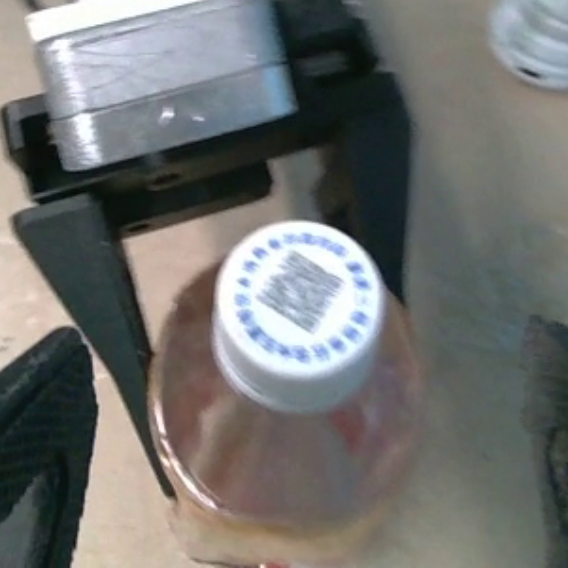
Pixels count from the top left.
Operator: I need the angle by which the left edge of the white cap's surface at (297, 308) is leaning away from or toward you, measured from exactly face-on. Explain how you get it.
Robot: Normal (right, down, forward): x=0.05, y=-0.28, z=-0.96
Result: toward by 4°
